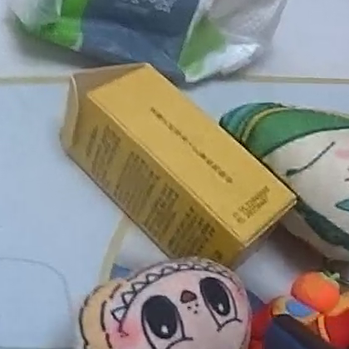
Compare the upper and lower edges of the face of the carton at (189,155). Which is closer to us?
lower

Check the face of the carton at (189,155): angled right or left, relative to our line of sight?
right

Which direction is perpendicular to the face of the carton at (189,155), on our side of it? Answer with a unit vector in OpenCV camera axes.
[0.31, -0.60, -0.74]

